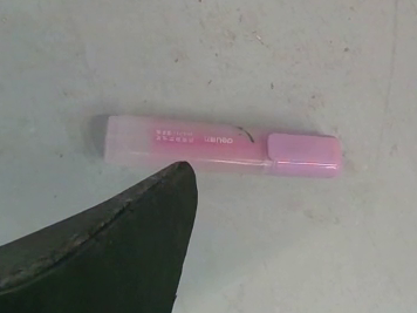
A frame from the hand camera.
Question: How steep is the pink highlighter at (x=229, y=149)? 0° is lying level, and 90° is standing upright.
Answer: 2°

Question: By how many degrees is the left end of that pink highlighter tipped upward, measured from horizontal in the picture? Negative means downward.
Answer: 6

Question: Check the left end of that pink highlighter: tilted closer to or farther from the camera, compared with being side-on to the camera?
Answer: closer

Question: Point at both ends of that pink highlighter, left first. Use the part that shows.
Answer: (x=105, y=136) and (x=342, y=162)

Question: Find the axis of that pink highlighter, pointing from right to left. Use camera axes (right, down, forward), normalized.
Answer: x=-0.97, y=-0.11, z=-0.20

